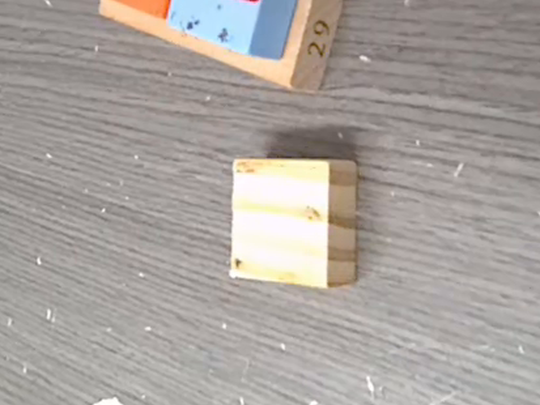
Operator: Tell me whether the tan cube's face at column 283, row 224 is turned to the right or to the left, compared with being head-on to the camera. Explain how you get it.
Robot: Normal (right, down, forward): x=-0.60, y=0.02, z=-0.80
Result: to the left
